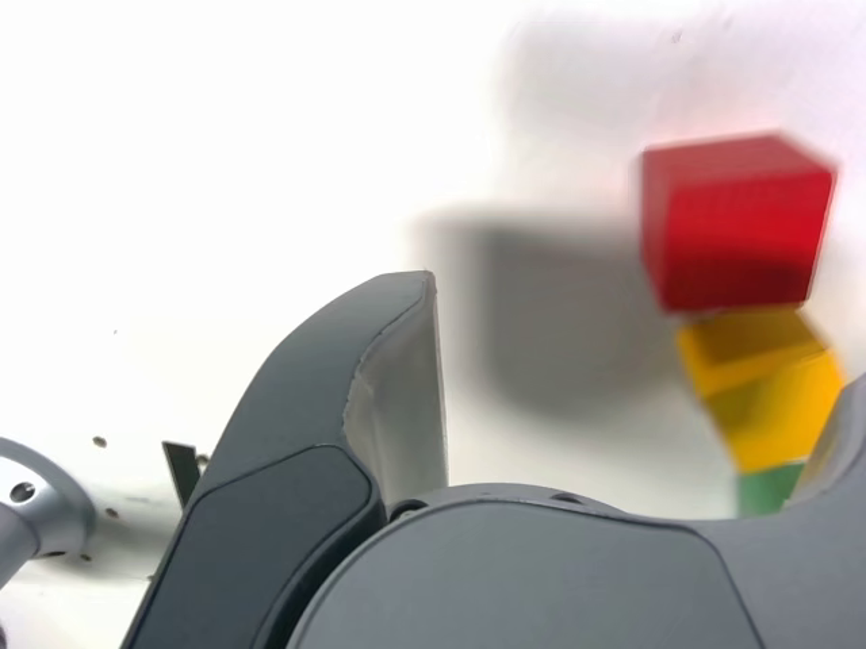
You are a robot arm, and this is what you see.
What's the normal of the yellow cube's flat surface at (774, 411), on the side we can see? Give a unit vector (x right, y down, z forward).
(-0.12, 0.44, -0.89)

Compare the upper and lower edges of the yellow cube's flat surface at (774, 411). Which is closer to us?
the upper edge

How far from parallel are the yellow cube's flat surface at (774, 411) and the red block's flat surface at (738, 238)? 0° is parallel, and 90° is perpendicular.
8 degrees

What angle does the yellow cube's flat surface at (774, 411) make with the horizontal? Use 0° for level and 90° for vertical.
6 degrees

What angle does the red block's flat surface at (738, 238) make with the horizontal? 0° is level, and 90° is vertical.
2 degrees

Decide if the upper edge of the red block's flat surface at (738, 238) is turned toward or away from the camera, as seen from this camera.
toward the camera

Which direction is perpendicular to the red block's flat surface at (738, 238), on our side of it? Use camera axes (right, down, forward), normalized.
(-0.17, 0.55, -0.81)

